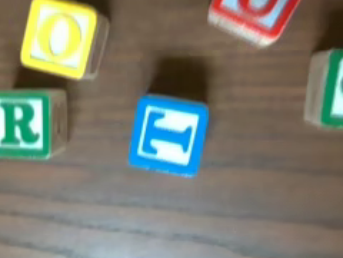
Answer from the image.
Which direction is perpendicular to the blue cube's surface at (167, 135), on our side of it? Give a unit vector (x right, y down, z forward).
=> x=-0.06, y=0.11, z=-0.99
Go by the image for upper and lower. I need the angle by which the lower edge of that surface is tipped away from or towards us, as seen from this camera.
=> away from us by 7 degrees
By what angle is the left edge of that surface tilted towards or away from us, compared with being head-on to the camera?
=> away from us by 4 degrees
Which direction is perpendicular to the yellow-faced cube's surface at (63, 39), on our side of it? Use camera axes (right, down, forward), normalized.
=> x=-0.05, y=0.11, z=-0.99
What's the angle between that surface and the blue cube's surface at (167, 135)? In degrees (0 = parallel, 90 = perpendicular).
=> 0 degrees
